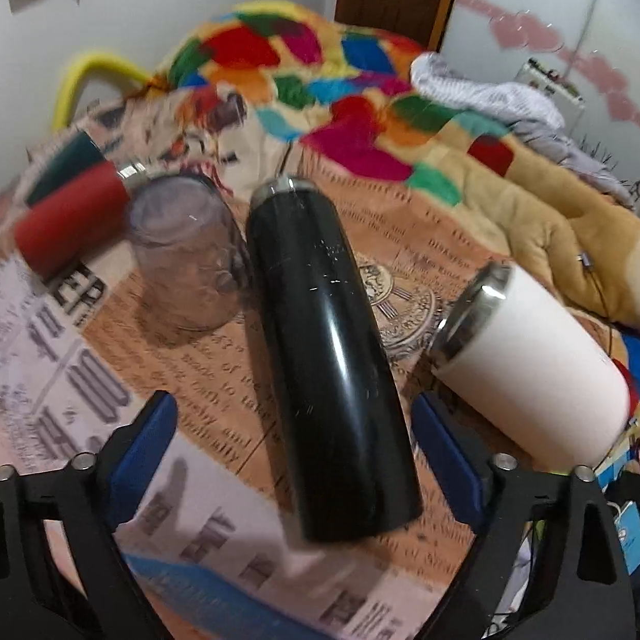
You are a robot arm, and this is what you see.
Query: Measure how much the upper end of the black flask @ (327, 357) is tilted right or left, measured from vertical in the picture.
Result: left by 13°
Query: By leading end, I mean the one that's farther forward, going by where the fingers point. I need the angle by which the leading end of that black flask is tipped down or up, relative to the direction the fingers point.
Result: up by 50°
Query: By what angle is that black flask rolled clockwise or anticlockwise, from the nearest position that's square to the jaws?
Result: anticlockwise by 14°
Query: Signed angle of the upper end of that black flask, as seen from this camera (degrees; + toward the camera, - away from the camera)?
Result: -22
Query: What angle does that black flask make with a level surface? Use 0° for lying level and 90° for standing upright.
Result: 0°
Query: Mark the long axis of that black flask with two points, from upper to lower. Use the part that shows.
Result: (282, 176) and (365, 537)
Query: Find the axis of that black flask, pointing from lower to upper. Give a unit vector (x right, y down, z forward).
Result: (-0.22, -0.90, 0.37)
